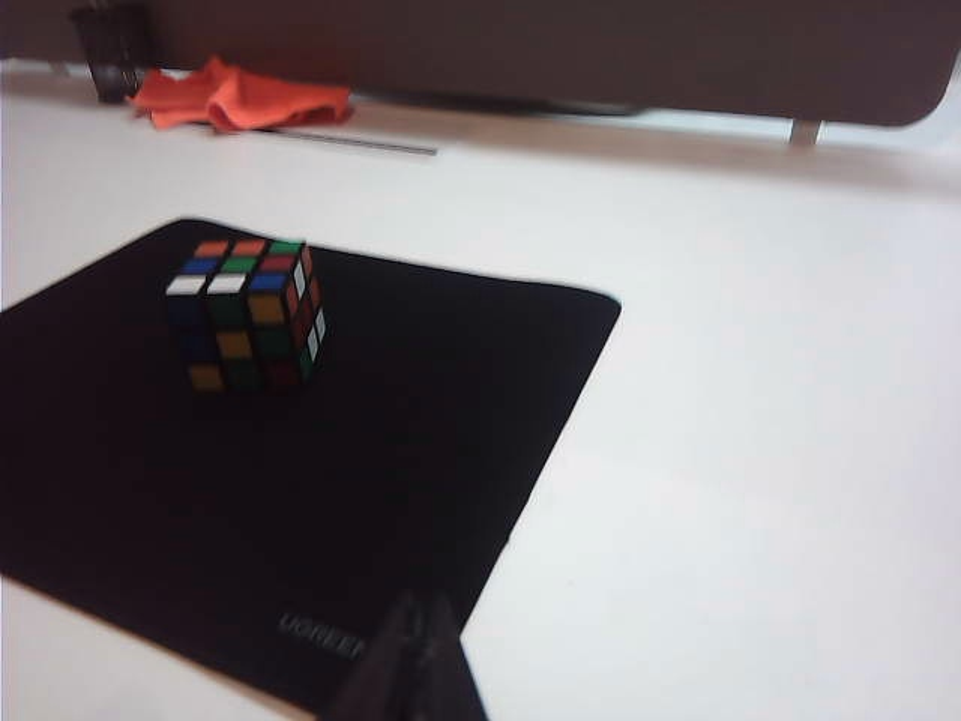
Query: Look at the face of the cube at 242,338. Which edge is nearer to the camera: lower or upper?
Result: upper
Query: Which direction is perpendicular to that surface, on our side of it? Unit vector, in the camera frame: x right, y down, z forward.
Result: (0.05, 0.58, -0.82)
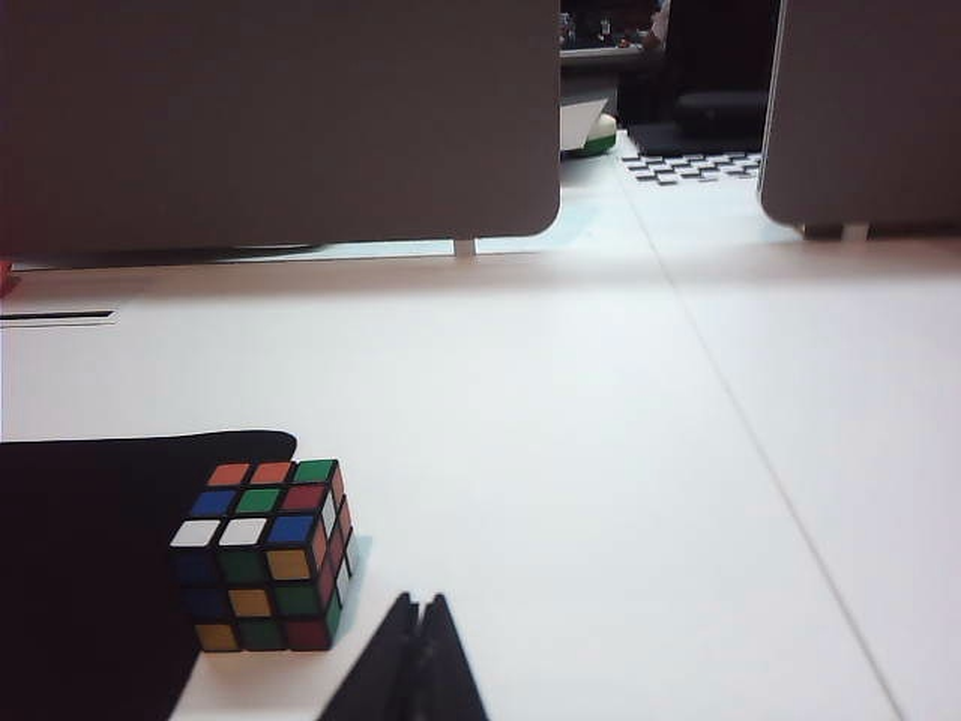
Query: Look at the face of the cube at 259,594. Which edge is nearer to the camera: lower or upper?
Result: upper
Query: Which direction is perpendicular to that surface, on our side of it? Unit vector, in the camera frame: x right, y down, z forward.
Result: (-0.02, 0.46, -0.89)
